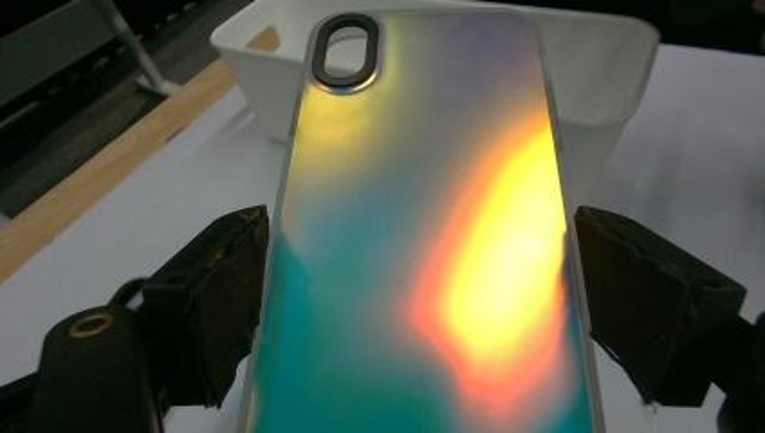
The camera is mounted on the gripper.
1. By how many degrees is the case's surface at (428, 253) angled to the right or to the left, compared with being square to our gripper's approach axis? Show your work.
Normal (right, down, forward): [-0.05, -0.40, -0.91]
Fingers: [0.00, -0.30, 0.95]
Result: left by 4 degrees
